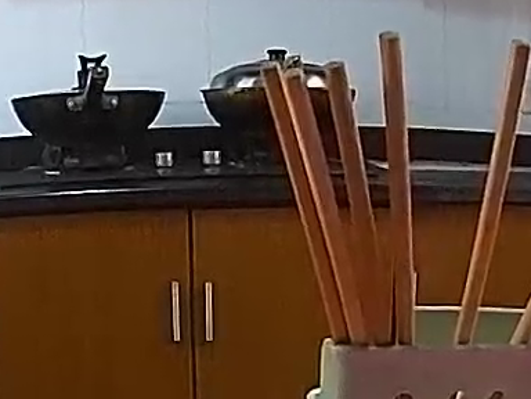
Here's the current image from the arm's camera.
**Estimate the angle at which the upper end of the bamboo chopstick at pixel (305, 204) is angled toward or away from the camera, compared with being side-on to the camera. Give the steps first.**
Ends: upper (266, 68); lower (341, 342)
Axis, lower to upper (right, down, forward): x=-0.25, y=-0.84, z=-0.47
Result: toward the camera by 30°

